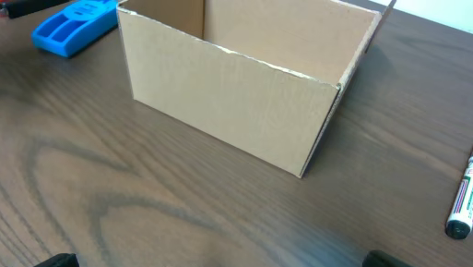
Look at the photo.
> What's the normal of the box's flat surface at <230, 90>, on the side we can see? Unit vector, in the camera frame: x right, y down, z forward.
[-0.48, 0.61, -0.64]
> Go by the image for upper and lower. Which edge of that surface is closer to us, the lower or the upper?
Upper.
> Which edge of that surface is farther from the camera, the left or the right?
Left.
